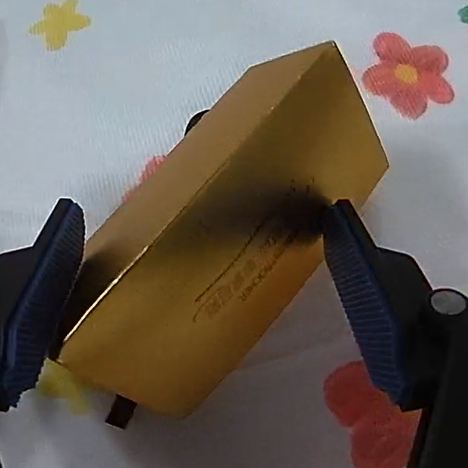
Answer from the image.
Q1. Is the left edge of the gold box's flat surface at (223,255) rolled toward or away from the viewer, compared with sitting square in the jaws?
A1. Toward

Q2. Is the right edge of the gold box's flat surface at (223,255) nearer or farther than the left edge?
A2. Farther

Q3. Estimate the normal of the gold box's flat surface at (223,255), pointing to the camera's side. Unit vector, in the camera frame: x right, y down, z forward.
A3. x=0.59, y=0.34, z=-0.74

